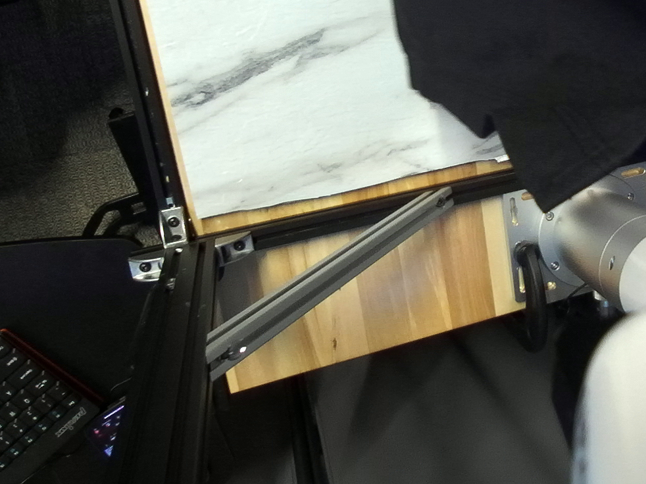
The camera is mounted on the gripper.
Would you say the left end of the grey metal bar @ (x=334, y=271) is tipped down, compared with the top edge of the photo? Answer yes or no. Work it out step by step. Ends: left (x=201, y=363); right (x=451, y=190)
Result: Yes.
